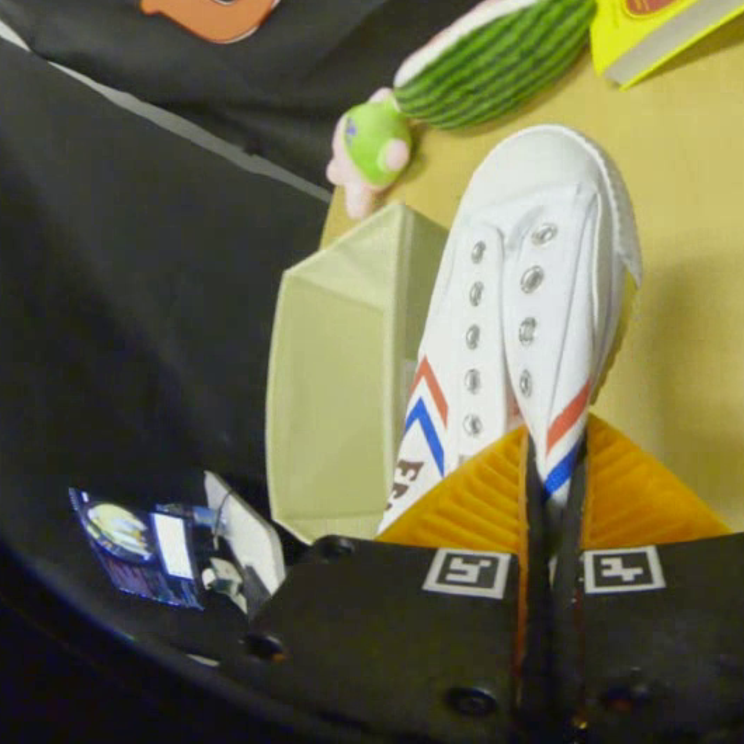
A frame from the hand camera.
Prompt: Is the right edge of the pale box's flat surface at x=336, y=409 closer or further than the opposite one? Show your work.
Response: Normal (right, down, forward): x=0.60, y=-0.12, z=-0.79
Result: Further.

